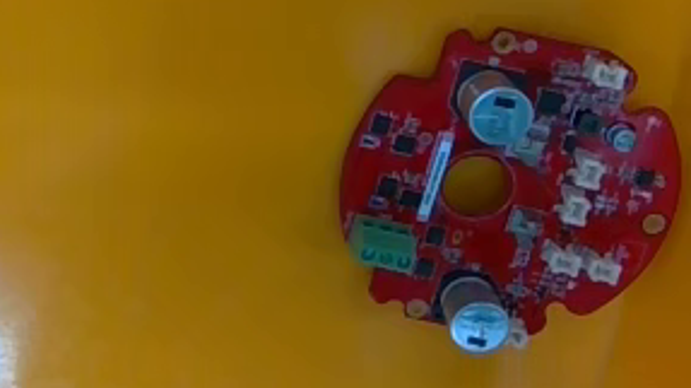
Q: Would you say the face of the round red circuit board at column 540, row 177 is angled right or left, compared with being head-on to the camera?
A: right
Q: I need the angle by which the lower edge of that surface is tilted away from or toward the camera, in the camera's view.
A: 26 degrees away
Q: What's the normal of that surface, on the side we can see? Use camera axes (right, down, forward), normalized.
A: x=0.08, y=0.44, z=-0.89
